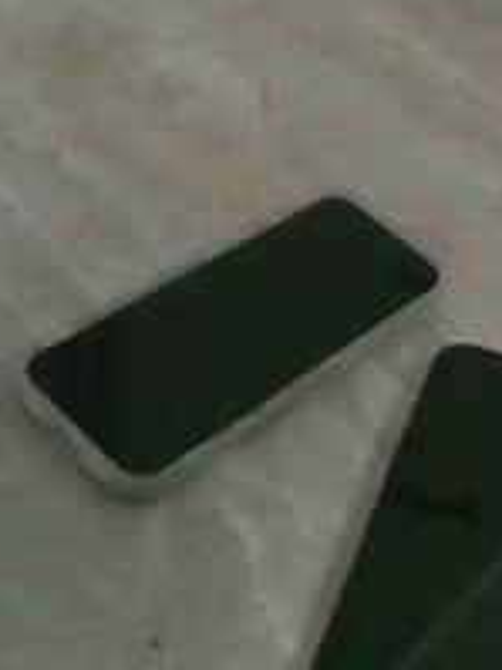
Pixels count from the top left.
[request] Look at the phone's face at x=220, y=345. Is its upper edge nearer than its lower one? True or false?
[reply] false
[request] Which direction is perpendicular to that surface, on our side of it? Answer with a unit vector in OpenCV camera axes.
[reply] (0.10, -0.67, -0.74)
